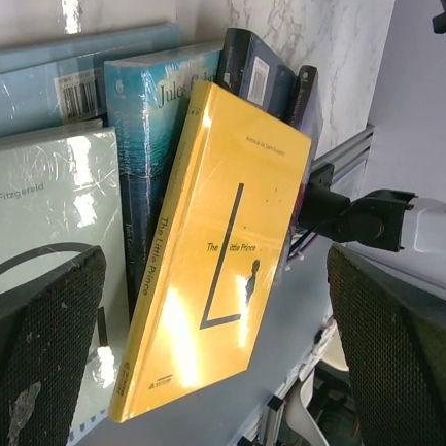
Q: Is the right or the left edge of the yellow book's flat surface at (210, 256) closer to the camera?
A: left
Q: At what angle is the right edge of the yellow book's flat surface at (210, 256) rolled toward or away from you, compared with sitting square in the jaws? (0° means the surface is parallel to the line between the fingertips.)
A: away by 50°
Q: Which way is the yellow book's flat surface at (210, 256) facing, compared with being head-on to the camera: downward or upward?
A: down
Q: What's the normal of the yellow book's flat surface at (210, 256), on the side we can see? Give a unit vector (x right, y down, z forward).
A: (0.77, 0.28, -0.57)
